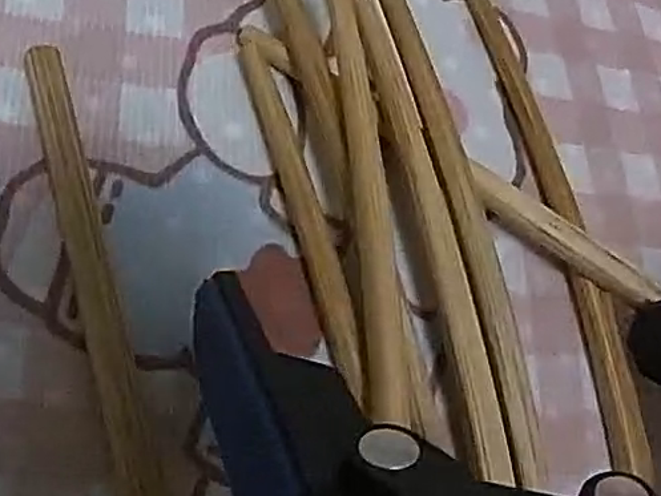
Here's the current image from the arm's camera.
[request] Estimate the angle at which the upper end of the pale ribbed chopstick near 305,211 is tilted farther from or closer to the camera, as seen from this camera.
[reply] 19° farther
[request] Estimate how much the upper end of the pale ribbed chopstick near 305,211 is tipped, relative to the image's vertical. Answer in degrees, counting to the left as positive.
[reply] 18
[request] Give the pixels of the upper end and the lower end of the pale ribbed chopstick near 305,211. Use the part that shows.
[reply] 242,33 and 360,390
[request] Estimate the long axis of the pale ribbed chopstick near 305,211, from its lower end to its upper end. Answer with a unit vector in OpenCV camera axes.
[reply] [-0.31, -0.91, 0.26]
